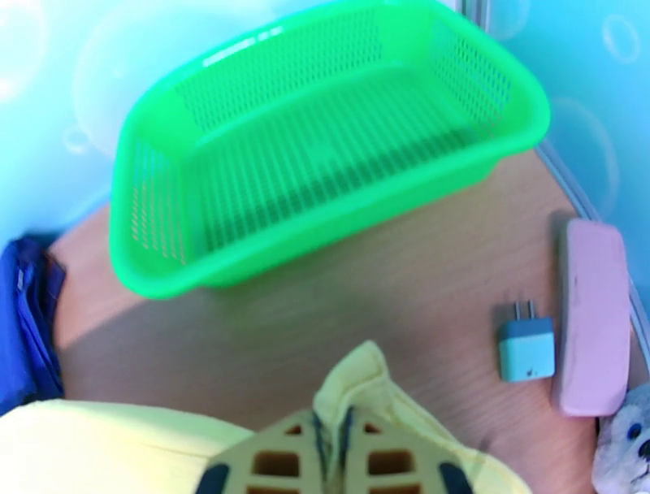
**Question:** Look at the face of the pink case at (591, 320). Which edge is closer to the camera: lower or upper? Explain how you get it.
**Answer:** Normal (right, down, forward): (-0.26, -0.43, -0.87)
Result: lower

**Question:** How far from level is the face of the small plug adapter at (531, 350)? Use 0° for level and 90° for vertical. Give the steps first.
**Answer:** Normal (right, down, forward): (-0.20, -0.37, -0.91)
Up: (-0.21, -0.39, -0.90)
Result: 1°

